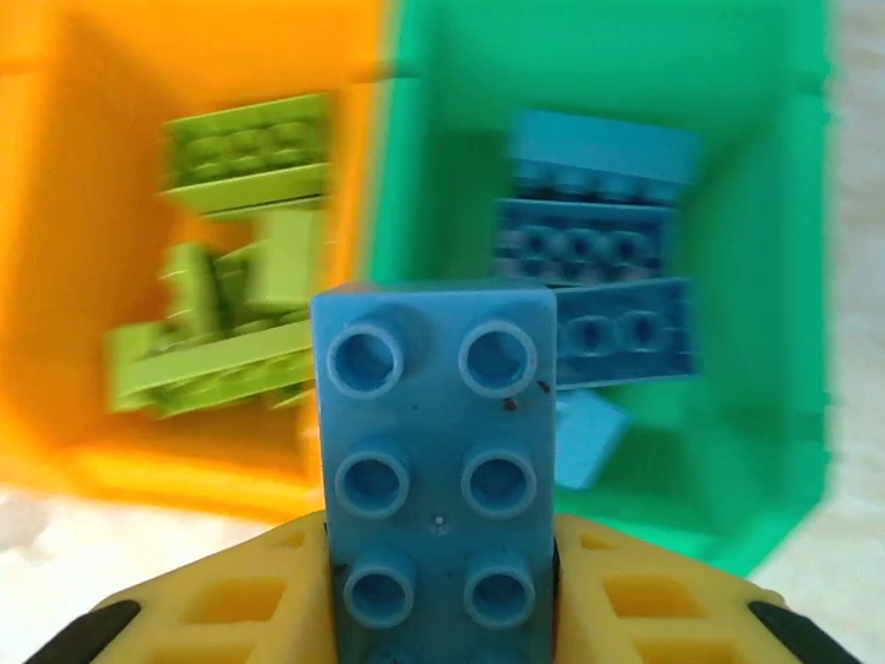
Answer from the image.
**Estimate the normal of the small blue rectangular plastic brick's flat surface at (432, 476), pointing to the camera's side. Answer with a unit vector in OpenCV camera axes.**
[-0.04, 0.13, -0.99]

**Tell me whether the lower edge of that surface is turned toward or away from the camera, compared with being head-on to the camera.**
away

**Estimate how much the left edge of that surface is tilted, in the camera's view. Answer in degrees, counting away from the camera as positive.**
3

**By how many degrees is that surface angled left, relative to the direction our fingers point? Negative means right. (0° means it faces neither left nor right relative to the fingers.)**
2

